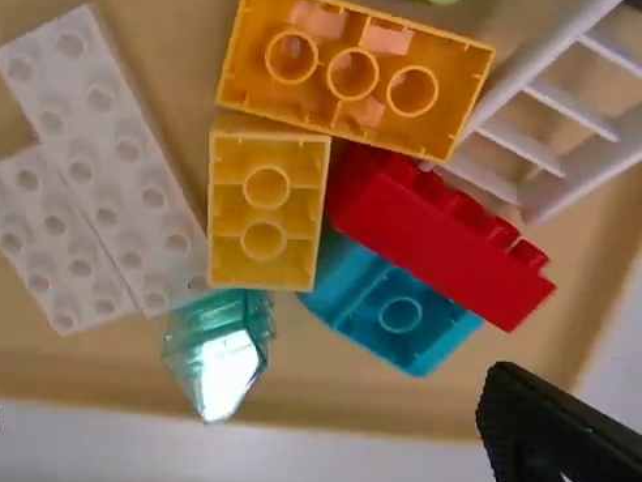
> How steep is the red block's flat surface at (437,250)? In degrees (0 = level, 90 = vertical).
12 degrees
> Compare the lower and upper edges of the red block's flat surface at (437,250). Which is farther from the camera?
the lower edge
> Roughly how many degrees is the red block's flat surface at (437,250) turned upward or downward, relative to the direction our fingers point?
3 degrees downward
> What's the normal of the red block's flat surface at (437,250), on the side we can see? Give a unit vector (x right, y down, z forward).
(-0.09, 0.52, -0.85)
